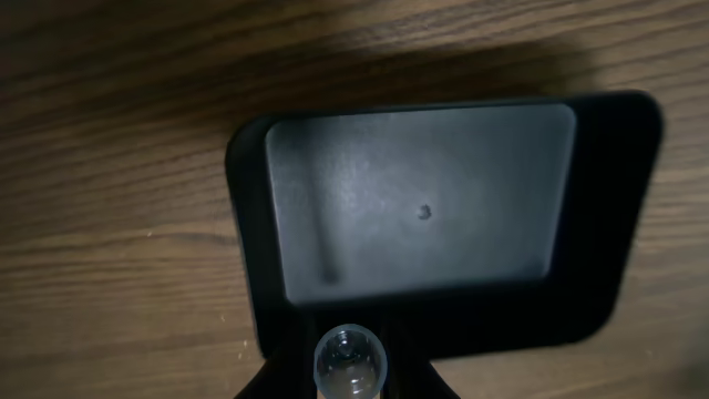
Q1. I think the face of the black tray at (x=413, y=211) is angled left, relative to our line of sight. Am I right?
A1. No

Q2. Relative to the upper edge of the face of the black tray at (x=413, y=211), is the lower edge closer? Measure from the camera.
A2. No

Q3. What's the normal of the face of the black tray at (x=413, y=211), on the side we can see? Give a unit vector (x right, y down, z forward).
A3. x=0.14, y=0.34, z=-0.93

